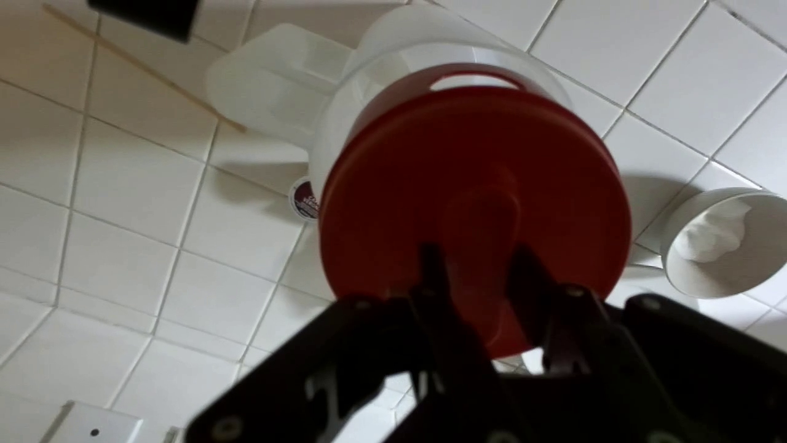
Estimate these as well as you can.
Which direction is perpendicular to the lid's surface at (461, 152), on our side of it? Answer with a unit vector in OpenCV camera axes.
[-0.04, 0.51, -0.86]
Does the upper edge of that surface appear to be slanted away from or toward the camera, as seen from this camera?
toward
